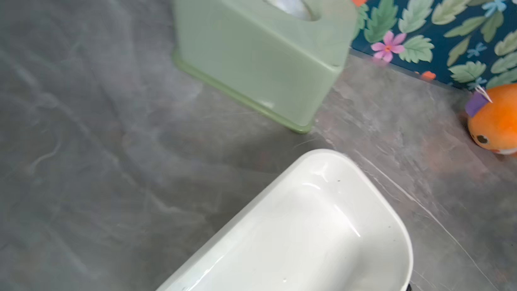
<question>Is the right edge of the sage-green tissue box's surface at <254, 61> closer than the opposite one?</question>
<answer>yes</answer>
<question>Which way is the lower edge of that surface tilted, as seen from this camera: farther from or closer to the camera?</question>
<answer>farther</answer>
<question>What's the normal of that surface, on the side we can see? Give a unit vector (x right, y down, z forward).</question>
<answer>x=-0.35, y=0.78, z=-0.52</answer>
